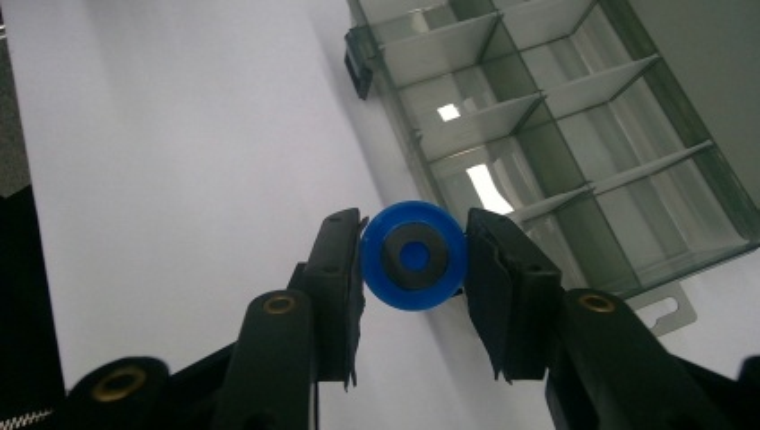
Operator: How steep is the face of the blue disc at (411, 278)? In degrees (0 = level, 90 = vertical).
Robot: 18°
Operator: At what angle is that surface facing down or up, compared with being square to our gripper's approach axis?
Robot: 14° up
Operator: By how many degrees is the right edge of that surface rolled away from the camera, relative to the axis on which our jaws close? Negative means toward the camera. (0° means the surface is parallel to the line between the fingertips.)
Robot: -2
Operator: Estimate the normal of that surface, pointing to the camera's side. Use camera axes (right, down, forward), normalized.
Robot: x=-0.04, y=0.07, z=-1.00
